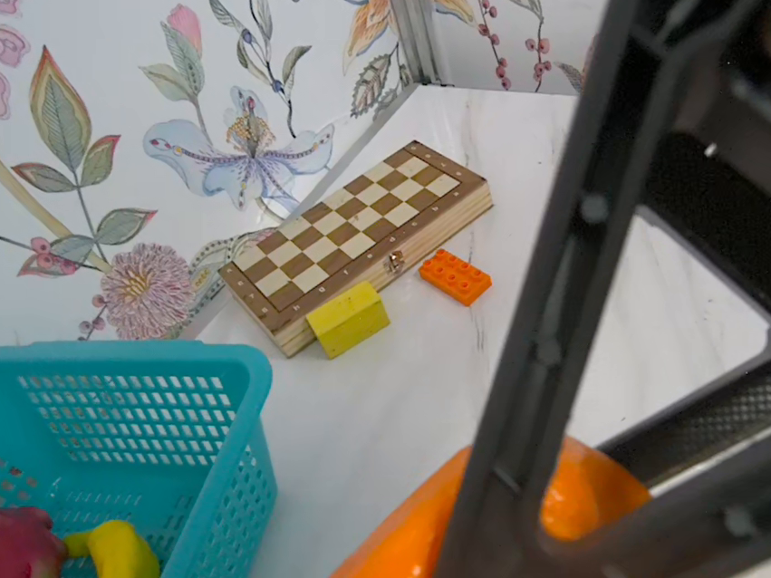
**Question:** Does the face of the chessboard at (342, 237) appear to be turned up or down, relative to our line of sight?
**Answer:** up

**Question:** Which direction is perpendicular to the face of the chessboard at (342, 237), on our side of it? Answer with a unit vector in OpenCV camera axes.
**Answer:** (-0.29, -0.71, -0.64)

